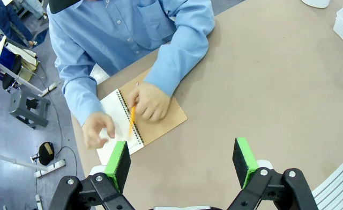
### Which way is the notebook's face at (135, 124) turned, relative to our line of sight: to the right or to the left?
To the left

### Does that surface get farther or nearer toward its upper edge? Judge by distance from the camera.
Farther

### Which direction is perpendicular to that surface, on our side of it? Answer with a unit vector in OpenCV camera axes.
x=-0.28, y=-0.34, z=-0.90

